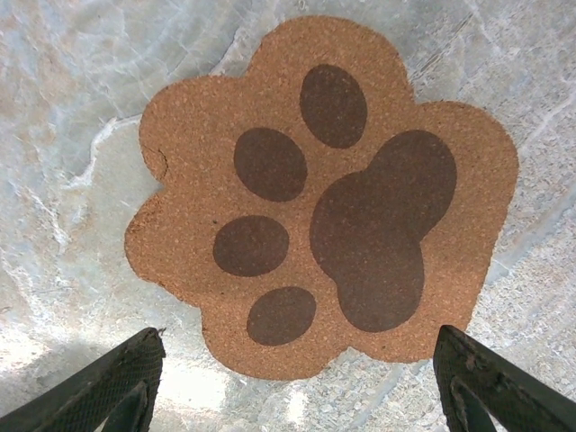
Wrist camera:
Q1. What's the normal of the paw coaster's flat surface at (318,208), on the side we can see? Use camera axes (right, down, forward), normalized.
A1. [0.06, 0.21, -0.98]

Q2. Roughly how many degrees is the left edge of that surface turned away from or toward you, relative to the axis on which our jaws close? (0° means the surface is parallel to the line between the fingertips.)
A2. 5° toward

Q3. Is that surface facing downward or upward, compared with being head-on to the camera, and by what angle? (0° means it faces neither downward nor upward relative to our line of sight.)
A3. 11° down

